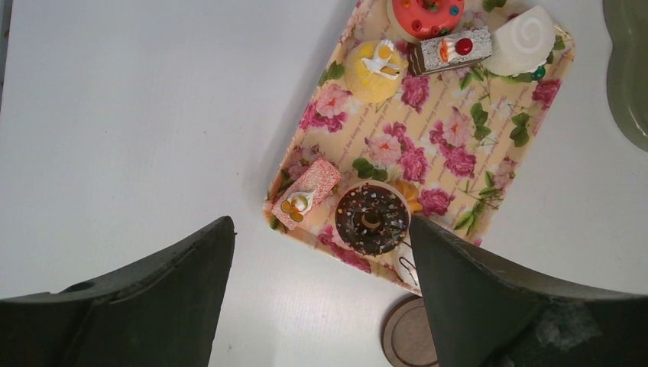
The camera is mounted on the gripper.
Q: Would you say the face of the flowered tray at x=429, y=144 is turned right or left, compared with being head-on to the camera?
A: right
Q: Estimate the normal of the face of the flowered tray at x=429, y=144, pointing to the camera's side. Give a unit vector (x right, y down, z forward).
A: (0.10, 0.10, -0.99)
